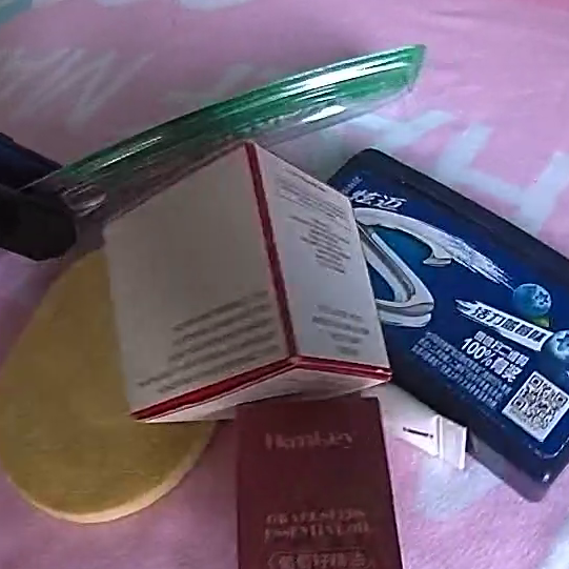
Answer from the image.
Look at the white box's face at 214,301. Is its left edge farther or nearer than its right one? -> Farther
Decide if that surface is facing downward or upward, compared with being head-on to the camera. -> Up
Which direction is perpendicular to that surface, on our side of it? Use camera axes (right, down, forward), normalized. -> (-0.41, -0.33, -0.85)
